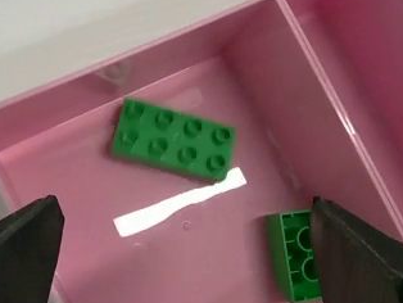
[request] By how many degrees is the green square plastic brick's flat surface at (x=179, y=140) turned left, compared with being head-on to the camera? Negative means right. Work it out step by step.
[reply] Normal (right, down, forward): [0.32, -0.09, -0.94]
Result: -16
